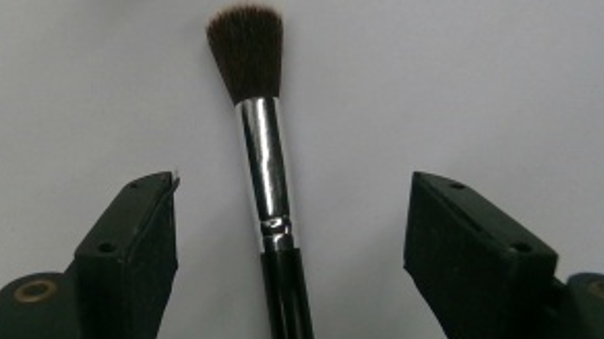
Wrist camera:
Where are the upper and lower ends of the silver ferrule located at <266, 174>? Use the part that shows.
<253, 98> and <279, 250>

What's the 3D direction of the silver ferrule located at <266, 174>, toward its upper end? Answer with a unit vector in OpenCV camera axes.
(-0.18, -0.97, 0.17)

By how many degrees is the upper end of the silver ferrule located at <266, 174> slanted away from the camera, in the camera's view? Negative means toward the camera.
10

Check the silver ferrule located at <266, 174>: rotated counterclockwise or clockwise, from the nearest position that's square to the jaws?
Counterclockwise

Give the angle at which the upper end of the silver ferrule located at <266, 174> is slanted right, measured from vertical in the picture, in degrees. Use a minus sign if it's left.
-10

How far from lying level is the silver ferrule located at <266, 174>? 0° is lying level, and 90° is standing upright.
0 degrees

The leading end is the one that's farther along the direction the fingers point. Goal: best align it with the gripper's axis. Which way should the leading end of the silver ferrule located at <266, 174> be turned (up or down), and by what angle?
Turn it 63 degrees down

